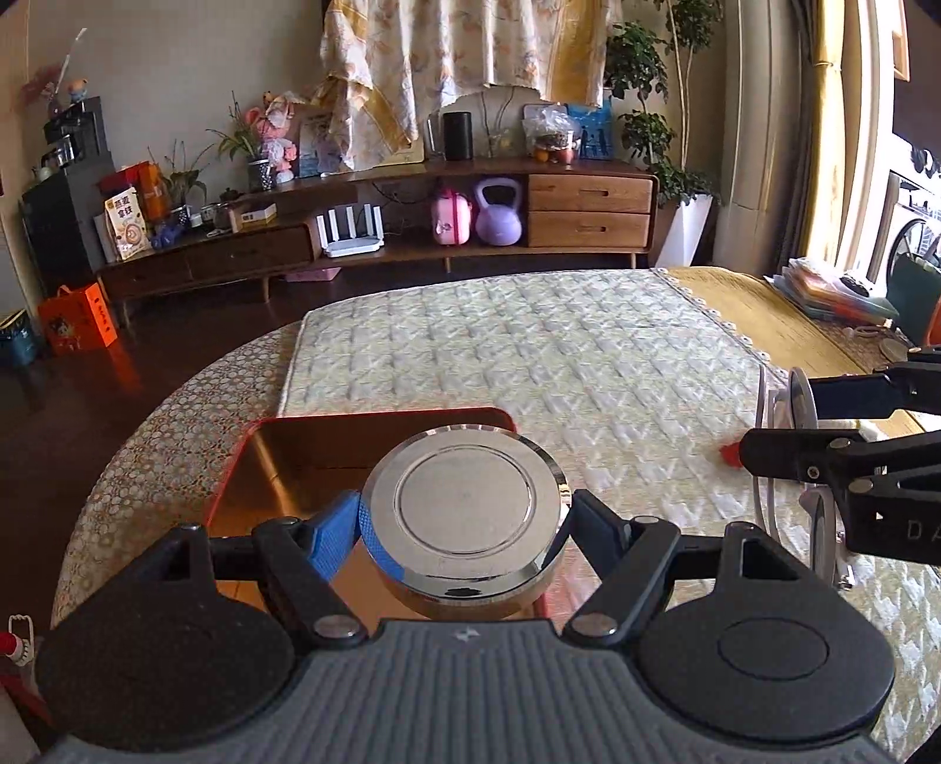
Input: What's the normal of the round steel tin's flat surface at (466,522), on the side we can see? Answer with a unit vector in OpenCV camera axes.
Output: (-0.08, -0.76, -0.64)
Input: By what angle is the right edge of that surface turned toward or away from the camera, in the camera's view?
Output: 6° toward the camera
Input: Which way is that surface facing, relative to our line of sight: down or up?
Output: Up
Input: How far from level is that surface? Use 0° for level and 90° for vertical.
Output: 4°
